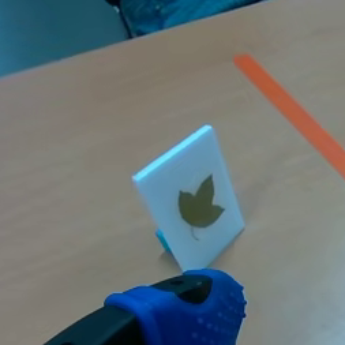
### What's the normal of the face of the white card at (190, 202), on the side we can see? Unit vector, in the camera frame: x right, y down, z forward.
[0.66, 0.24, -0.71]

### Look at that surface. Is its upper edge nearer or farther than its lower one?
Nearer

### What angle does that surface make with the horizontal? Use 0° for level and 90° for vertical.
85°

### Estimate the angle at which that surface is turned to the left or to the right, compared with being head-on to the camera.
45° to the right

